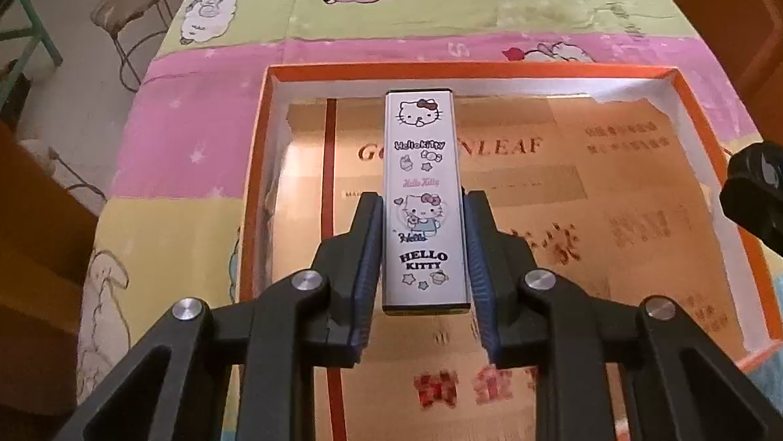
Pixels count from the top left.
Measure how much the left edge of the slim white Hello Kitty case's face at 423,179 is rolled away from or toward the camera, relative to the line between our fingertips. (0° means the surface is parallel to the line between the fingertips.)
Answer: 3° away
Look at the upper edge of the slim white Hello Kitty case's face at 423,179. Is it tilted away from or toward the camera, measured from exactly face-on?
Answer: away
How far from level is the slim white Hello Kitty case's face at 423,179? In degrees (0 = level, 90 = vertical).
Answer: 8°
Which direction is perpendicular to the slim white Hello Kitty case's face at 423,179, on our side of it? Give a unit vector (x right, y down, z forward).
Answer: [-0.11, -0.34, -0.93]
